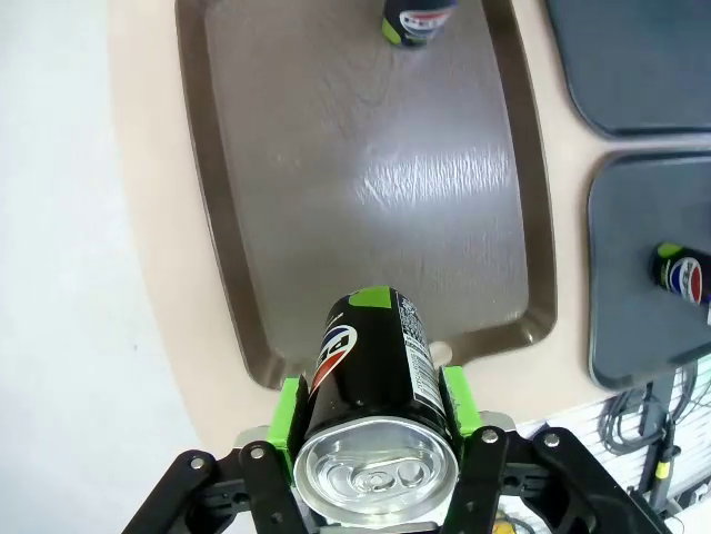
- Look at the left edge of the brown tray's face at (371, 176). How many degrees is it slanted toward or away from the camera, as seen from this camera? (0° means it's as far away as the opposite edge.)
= 2 degrees toward.
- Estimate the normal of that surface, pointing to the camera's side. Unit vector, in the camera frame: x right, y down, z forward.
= x=0.00, y=0.22, z=-0.97
